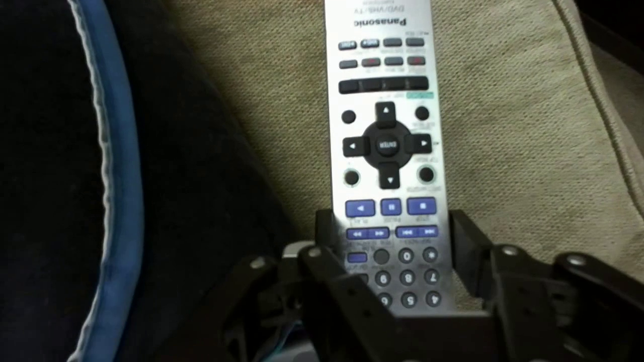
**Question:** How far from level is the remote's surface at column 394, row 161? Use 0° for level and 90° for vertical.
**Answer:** 7 deg

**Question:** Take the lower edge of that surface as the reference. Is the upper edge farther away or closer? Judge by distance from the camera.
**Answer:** farther away

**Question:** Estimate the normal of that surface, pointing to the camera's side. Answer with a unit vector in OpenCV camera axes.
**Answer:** [-0.05, -0.11, -0.99]

